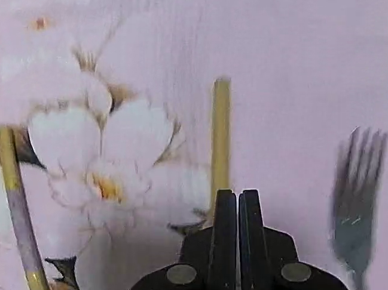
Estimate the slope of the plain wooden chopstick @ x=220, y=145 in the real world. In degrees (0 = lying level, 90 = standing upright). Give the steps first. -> Ends: upper x=222, y=78; lower x=218, y=212
Axis, lower to upper (right, down, forward): (0.06, -0.90, 0.44)
Up: (0.14, -0.42, -0.89)
Result: 0°
